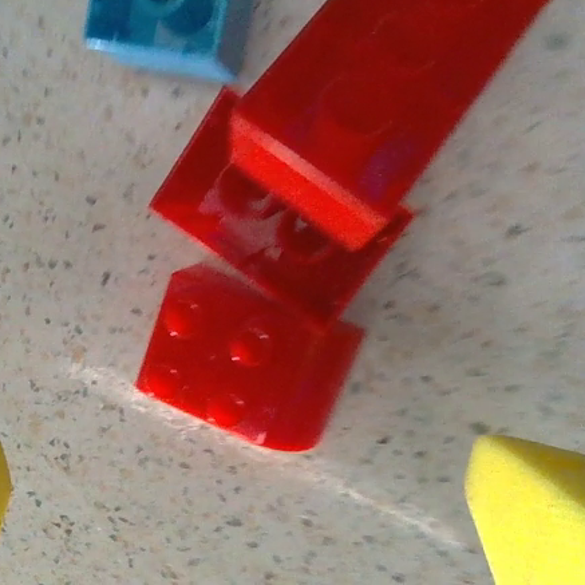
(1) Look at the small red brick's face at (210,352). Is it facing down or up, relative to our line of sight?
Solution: down
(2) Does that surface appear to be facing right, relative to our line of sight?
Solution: nope
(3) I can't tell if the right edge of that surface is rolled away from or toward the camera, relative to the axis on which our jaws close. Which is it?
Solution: toward
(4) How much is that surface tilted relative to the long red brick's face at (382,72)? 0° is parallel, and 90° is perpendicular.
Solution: 25°
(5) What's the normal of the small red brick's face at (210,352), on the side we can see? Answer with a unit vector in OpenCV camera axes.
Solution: [-0.11, 0.18, -0.98]
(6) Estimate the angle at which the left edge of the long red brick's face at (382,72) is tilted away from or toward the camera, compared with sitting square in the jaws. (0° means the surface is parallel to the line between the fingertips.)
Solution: 1° toward
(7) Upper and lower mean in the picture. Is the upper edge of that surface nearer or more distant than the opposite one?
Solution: more distant
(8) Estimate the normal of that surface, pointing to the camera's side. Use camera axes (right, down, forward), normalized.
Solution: [0.12, -0.18, -0.98]
